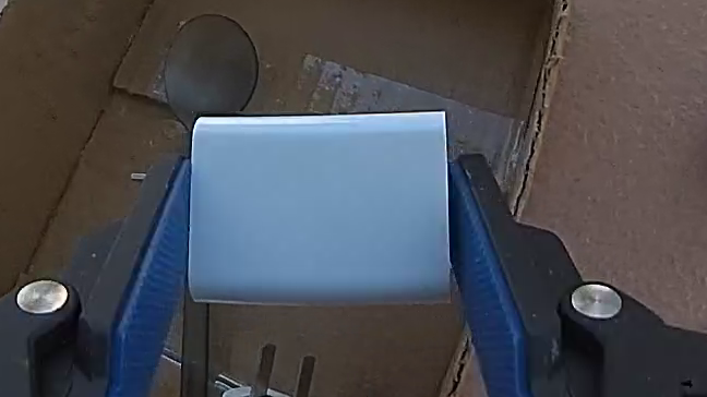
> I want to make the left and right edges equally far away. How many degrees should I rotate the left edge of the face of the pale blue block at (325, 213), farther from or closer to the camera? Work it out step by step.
Normal (right, down, forward): (-0.09, -0.06, -0.99)
Result: Turn it 8° closer to the camera
